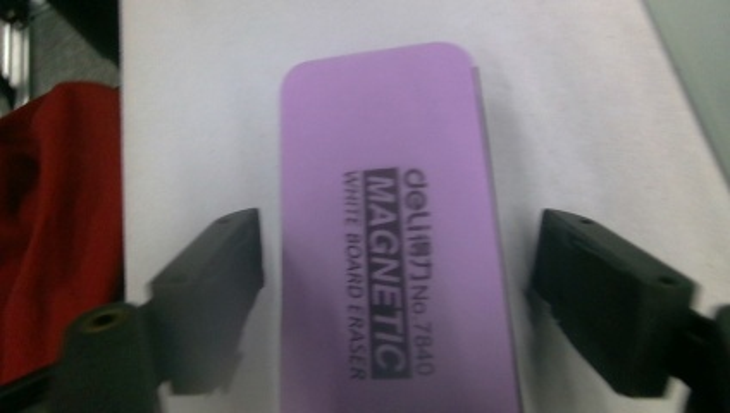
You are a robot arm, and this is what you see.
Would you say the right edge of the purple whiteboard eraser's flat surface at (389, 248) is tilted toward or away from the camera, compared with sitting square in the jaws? toward
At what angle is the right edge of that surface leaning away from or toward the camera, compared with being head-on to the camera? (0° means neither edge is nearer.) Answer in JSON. {"direction": "toward", "degrees": 7}
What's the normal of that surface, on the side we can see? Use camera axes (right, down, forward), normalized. (-0.18, -0.21, -0.96)
